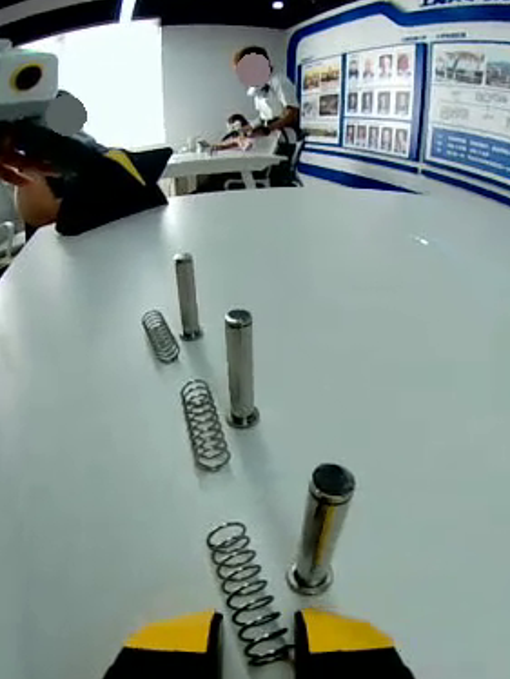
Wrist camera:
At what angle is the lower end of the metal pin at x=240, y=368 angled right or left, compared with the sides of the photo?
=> 4° right
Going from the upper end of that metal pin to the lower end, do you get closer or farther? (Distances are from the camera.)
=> farther
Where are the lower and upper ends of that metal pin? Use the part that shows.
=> x=244, y=427 and x=237, y=309
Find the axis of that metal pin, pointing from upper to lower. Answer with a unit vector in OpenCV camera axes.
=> x=0.03, y=0.85, z=0.53
